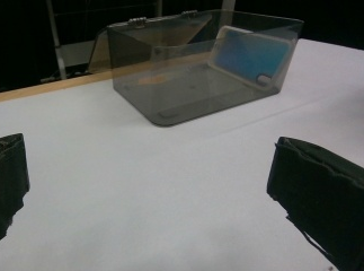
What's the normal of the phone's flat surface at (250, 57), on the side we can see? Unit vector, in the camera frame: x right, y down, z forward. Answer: x=0.57, y=0.51, z=-0.64
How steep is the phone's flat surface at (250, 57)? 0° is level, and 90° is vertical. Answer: 88 degrees.
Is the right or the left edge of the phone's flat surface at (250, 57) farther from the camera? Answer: Right.
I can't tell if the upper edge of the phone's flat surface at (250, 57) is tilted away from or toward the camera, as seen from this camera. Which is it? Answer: Toward.
